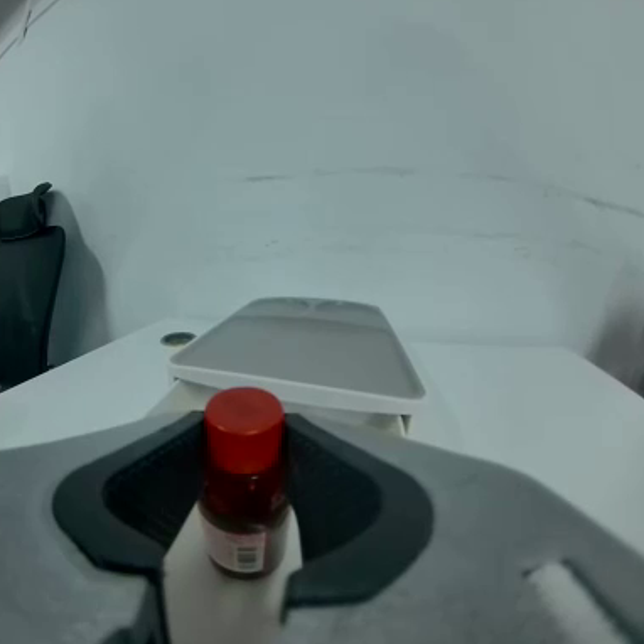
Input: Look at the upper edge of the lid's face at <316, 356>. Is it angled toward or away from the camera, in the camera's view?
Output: away from the camera
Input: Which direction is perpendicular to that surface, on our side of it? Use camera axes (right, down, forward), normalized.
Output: [0.08, -0.94, -0.33]
